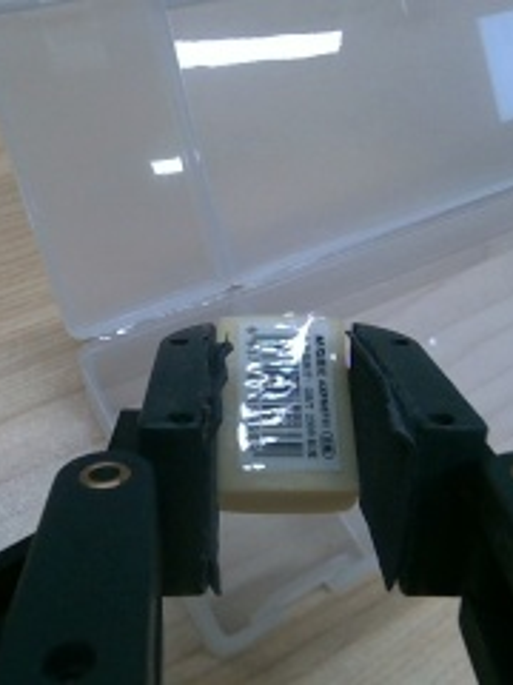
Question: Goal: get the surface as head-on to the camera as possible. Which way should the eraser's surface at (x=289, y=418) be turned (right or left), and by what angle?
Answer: Turn it 7° left.

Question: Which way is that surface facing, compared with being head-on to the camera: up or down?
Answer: Up.

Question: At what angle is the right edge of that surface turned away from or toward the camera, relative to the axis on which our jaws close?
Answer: 1° away from the camera.

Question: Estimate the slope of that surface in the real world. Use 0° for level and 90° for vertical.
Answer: 5°.

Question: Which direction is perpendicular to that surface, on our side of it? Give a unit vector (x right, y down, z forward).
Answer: x=0.07, y=-0.58, z=-0.81

